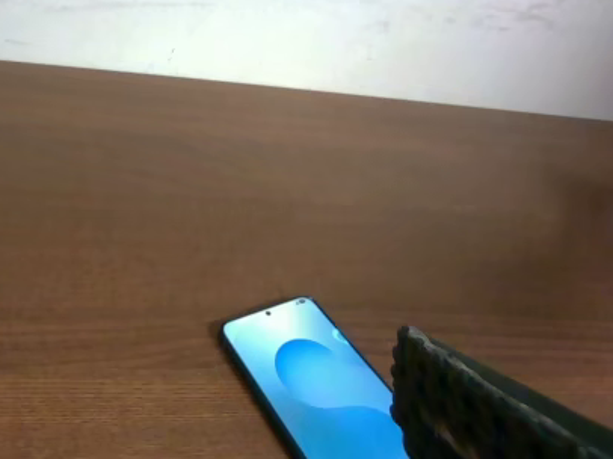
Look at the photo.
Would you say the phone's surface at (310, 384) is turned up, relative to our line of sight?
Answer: yes
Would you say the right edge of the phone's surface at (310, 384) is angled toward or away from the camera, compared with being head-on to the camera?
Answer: away
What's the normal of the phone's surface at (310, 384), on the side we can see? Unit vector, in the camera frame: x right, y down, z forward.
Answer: [0.30, -0.73, -0.61]
